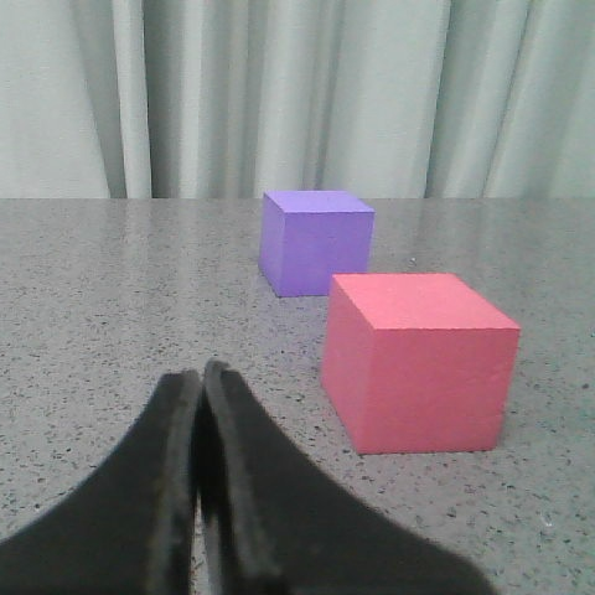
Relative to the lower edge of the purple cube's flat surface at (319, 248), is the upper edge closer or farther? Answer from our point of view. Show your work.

Normal (right, down, forward): (0.25, 0.40, -0.88)
Result: closer

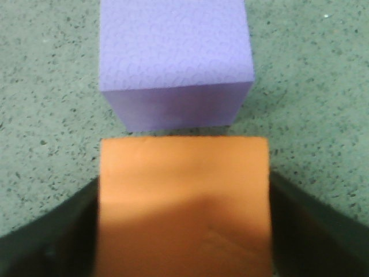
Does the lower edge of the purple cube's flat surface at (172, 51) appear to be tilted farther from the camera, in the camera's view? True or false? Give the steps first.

Normal (right, down, forward): (-0.03, -0.24, -0.97)
Result: false

